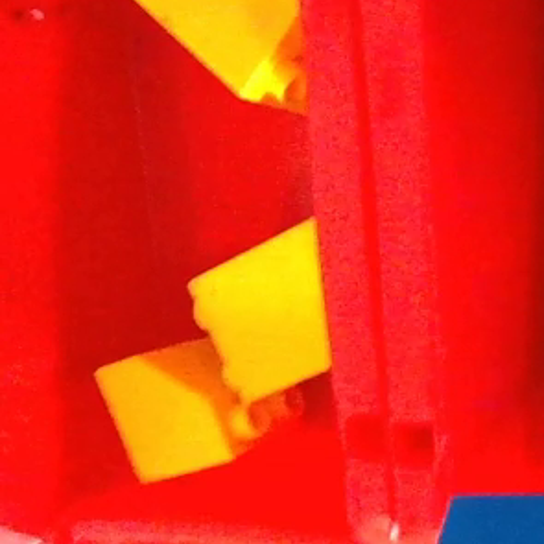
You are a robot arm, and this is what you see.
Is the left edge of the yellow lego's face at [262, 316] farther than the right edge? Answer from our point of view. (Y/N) Y
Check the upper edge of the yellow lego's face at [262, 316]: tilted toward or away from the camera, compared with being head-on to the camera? toward
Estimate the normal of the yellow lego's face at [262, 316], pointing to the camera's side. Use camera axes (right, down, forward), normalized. (-0.59, 0.11, -0.80)
